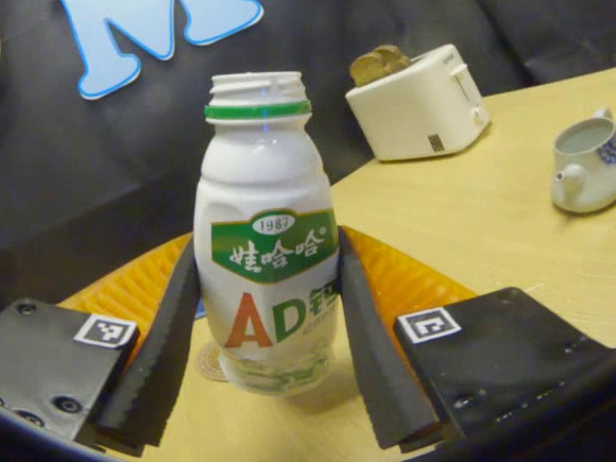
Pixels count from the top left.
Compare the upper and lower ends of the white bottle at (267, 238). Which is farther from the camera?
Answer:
Lower.
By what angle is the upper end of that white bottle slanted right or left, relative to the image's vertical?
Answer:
4° left.
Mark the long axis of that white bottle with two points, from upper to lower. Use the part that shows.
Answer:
(257, 73) and (279, 394)
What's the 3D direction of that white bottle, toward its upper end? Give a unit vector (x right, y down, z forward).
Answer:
[-0.04, -0.94, -0.33]
